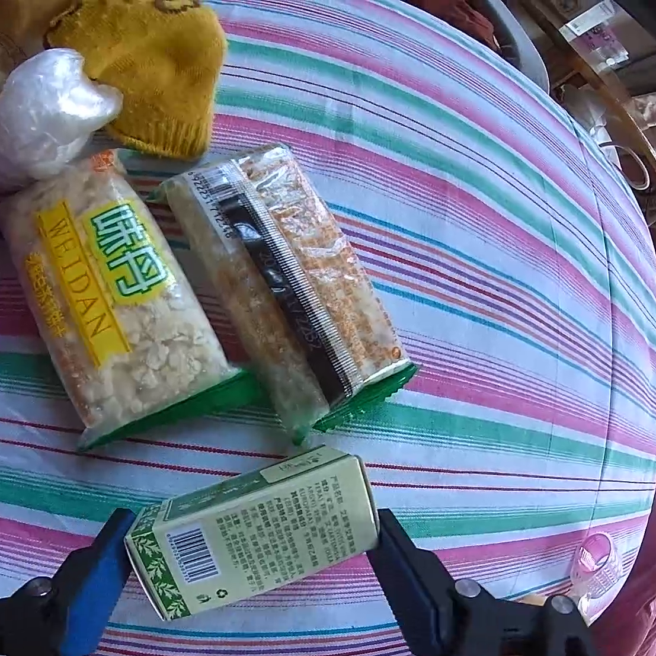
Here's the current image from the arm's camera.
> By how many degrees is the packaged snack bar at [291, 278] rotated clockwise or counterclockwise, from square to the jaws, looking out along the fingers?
CCW by 29 degrees
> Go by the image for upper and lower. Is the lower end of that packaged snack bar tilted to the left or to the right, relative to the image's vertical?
Right
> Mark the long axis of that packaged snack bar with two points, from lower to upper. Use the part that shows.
[361, 412] and [211, 152]
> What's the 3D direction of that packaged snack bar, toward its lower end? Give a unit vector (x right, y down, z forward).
(0.46, 0.89, 0.02)
